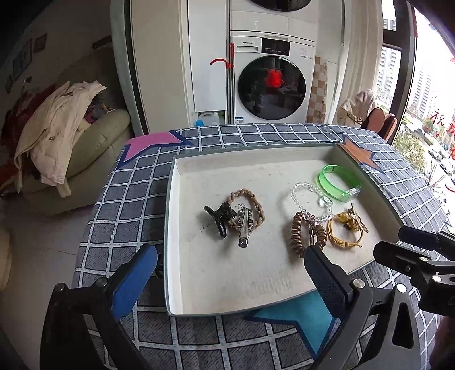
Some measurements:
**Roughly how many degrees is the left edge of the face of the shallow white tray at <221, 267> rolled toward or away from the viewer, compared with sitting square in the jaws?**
Away by 2°

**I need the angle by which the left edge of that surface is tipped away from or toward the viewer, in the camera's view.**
Away by 4°

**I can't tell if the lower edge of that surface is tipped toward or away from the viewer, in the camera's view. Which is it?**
Toward

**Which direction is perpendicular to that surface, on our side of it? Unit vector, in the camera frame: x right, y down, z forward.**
(-0.03, -0.73, -0.69)

